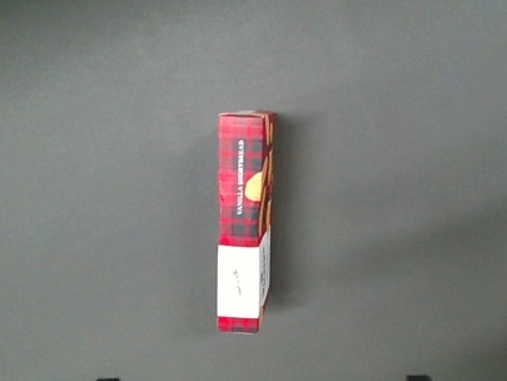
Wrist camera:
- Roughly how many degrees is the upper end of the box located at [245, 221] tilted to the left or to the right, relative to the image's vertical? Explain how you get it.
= Ends: upper [248, 110]; lower [242, 332]
Result: right by 1 degree
